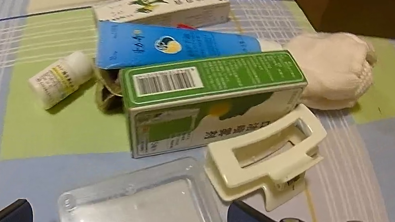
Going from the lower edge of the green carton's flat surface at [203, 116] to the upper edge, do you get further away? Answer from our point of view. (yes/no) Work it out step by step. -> Normal (right, down, forward): [0.29, 0.76, -0.57]
Result: no
